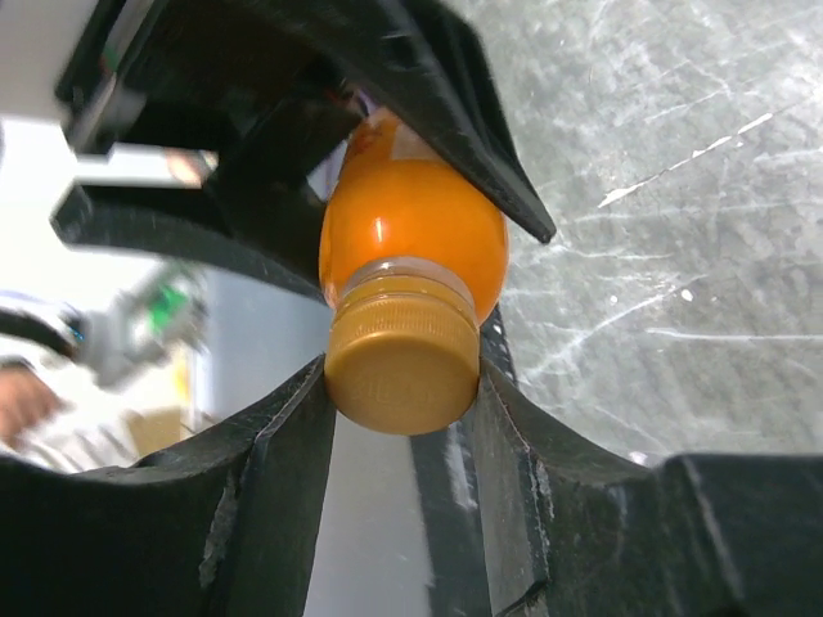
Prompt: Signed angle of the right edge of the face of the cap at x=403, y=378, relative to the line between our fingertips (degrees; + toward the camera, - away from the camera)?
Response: -1

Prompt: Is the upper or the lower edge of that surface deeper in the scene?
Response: The lower edge

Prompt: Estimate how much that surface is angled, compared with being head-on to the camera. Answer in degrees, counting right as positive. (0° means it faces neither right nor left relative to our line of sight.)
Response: -2

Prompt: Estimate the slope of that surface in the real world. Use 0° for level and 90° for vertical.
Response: 60°

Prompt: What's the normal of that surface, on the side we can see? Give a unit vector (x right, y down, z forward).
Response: [-0.01, 0.56, -0.83]

